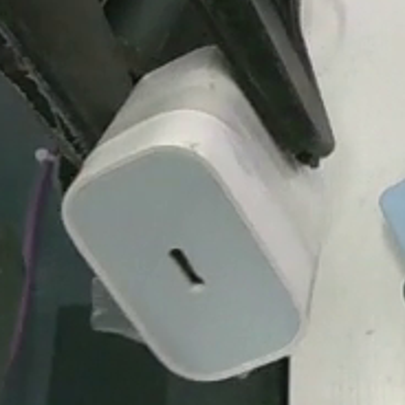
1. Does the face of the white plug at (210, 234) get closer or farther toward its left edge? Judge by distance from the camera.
farther
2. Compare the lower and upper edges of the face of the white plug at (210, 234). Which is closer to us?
the upper edge
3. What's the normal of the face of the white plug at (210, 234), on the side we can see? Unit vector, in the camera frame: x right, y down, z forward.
[-0.14, 0.51, -0.85]
